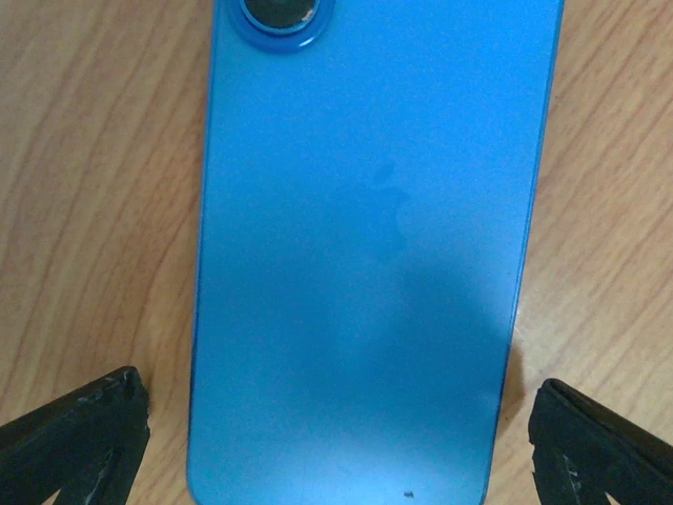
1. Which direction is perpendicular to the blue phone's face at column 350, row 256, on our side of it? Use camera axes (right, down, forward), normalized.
x=0.03, y=0.13, z=-0.99
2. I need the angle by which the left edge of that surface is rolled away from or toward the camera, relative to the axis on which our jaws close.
3° toward the camera.
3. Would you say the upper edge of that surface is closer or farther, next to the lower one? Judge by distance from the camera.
Closer.
